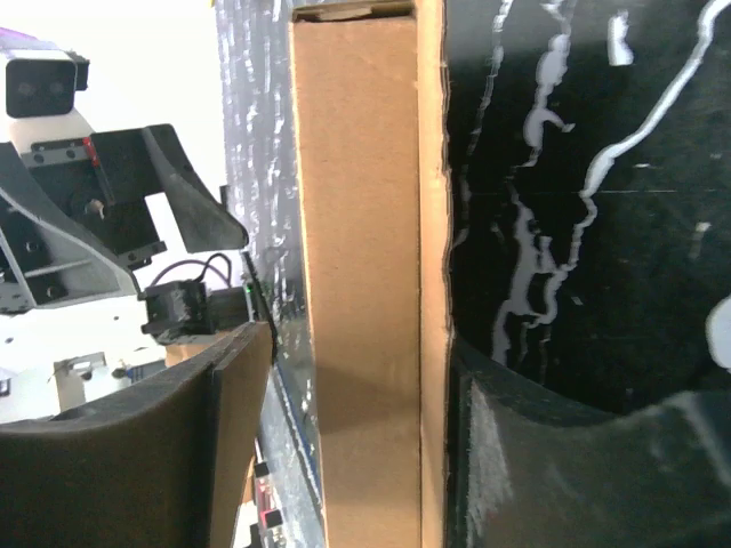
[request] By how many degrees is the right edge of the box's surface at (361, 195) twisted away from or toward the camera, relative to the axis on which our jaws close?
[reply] Toward the camera by 2 degrees.
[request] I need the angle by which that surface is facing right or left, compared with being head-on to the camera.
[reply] Left by 1 degree.
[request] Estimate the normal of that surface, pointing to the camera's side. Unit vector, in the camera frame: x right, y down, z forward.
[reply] [-0.01, 0.27, -0.96]
